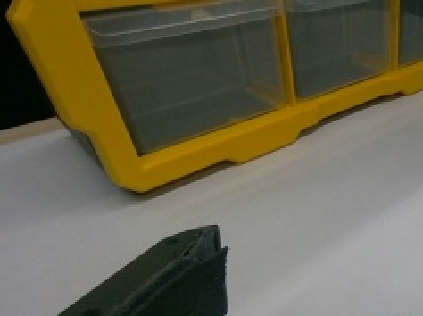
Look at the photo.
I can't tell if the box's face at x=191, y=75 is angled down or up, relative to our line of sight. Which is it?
down
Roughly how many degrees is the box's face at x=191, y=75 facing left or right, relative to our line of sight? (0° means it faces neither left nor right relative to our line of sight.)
right by 26 degrees
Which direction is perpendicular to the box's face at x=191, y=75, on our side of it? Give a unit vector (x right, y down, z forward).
(0.47, 0.39, -0.79)
